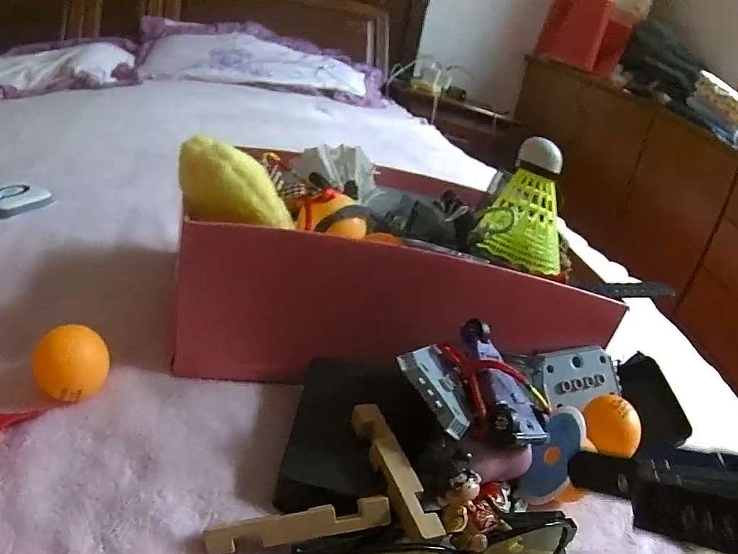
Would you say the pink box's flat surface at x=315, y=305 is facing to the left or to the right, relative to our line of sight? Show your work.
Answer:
Normal (right, down, forward): [0.21, 0.45, -0.87]
Result: right
